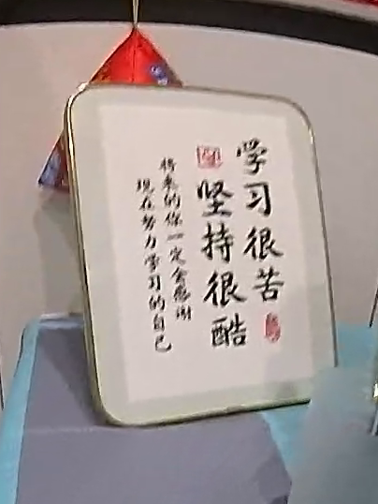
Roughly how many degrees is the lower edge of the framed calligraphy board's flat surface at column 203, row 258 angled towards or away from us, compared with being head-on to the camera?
9° towards
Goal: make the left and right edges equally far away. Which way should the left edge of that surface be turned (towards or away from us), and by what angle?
Turn it 25° away from us
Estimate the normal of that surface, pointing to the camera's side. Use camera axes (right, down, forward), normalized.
[0.40, -0.16, -0.90]
